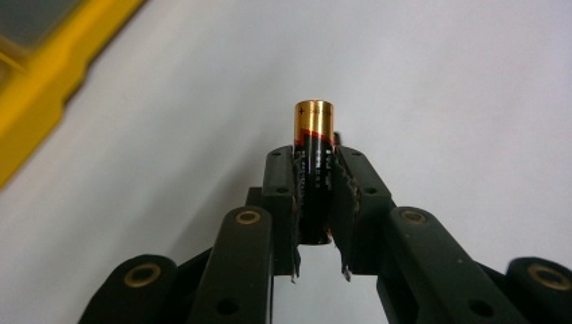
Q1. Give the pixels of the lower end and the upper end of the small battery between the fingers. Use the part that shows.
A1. x=314, y=243 and x=313, y=100

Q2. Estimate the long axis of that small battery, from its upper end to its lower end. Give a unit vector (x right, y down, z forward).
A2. [0.00, 1.00, -0.05]

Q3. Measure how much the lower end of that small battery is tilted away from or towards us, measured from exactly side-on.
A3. Towards us by 1 degree

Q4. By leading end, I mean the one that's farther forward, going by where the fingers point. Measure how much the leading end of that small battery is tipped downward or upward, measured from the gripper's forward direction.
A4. Upward by 69 degrees

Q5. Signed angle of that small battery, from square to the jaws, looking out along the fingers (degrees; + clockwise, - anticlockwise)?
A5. 0

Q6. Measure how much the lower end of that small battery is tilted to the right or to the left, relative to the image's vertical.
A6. 0 degrees

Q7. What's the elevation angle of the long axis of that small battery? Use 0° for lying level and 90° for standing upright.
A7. 11 degrees

